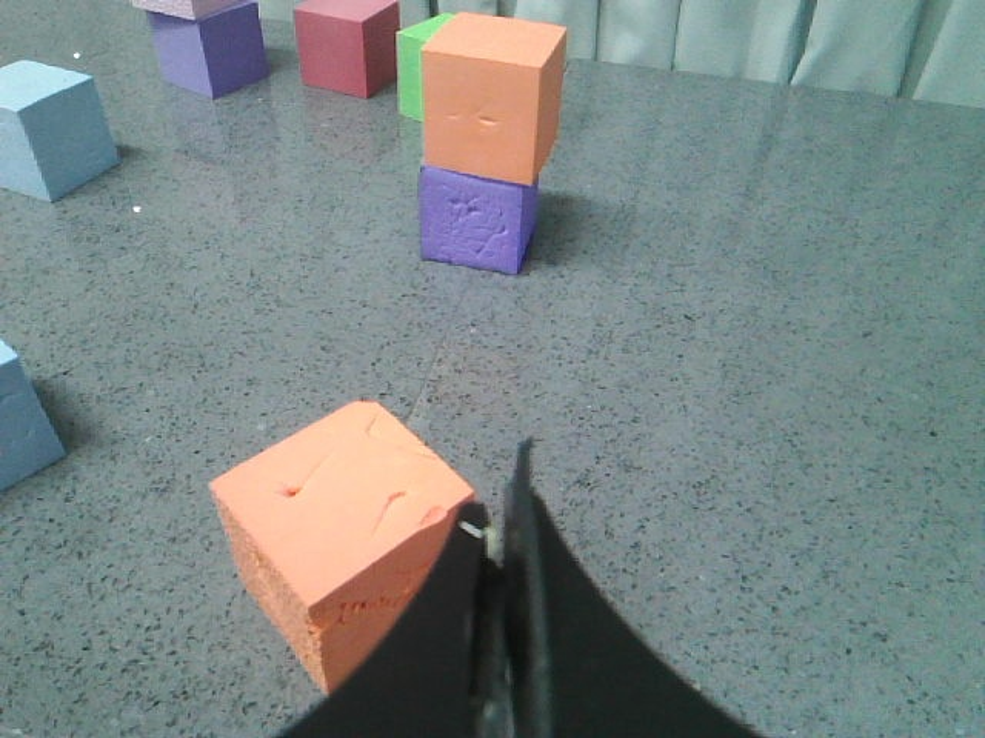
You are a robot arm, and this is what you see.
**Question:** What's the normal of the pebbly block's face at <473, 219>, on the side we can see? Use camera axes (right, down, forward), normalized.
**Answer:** [-0.26, 0.65, -0.72]

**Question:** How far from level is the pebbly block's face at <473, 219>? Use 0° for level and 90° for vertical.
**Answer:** 90°

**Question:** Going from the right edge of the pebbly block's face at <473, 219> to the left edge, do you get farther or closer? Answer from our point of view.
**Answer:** farther

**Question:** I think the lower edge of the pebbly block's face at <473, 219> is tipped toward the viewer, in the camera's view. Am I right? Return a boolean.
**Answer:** false

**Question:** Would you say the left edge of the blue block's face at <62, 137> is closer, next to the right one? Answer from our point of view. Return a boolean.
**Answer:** true

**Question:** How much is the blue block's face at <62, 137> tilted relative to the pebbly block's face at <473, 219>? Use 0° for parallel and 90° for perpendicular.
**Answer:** 80°

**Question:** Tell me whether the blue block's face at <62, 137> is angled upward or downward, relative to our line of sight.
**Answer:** down

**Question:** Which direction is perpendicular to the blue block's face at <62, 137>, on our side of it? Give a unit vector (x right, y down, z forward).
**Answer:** [0.91, 0.30, -0.29]

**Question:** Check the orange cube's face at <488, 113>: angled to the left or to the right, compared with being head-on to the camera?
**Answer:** left

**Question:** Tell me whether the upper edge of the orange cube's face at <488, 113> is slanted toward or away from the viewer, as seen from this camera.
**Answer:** toward

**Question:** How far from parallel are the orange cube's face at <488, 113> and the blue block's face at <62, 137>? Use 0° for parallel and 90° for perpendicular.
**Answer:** 81°

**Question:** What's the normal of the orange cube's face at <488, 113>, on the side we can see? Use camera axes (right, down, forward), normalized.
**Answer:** [-0.26, 0.65, -0.71]

